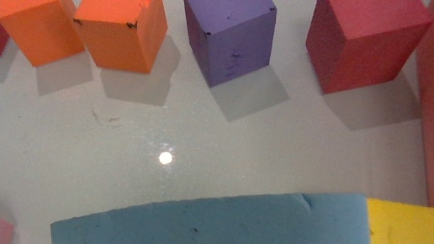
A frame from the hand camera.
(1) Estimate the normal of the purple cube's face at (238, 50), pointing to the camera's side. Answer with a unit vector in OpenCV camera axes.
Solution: [0.36, 0.78, -0.52]
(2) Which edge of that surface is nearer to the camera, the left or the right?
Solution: Left.
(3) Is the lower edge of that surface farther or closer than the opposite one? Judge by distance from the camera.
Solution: Farther.
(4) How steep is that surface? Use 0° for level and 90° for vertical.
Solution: 89 degrees.
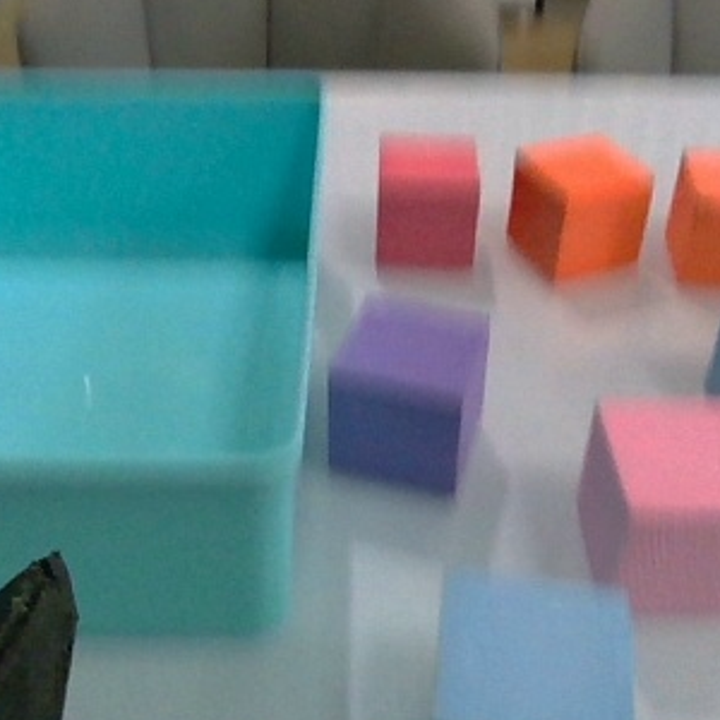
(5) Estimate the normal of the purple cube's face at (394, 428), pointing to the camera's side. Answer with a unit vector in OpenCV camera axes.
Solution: [-0.28, 0.61, -0.74]
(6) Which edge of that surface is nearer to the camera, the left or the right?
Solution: Right.
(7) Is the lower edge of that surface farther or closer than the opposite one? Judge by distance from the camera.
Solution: Farther.
